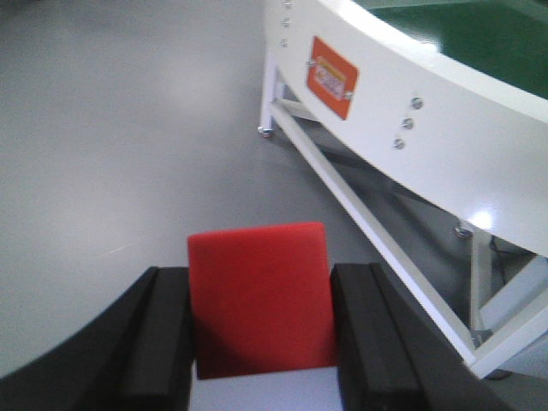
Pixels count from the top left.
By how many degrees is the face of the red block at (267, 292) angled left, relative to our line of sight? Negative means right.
-6
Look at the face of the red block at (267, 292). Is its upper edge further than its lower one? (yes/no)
no
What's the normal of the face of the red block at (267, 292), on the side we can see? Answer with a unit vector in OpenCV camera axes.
[0.11, 0.12, -0.99]
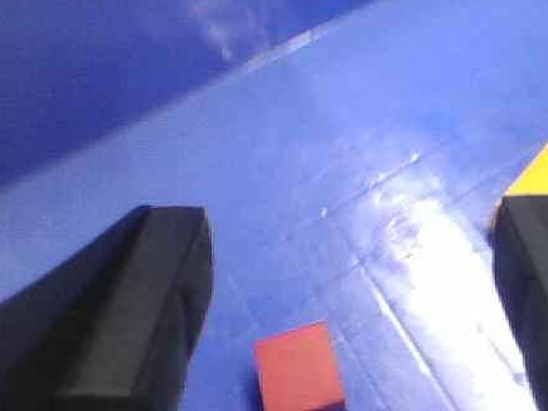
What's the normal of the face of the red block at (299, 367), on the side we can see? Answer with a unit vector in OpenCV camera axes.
[-0.15, -0.45, -0.88]
